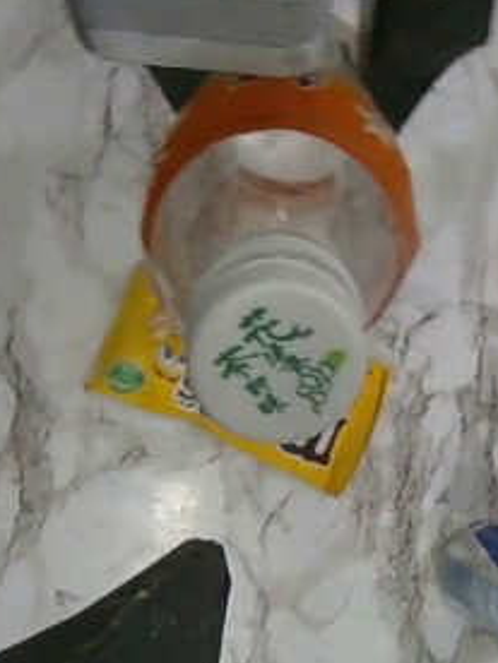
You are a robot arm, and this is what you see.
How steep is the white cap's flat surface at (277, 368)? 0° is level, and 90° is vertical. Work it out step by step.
Normal (right, down, forward): x=0.02, y=0.39, z=-0.92
Up: x=0.18, y=0.00, z=-0.98
Result: 25 deg.
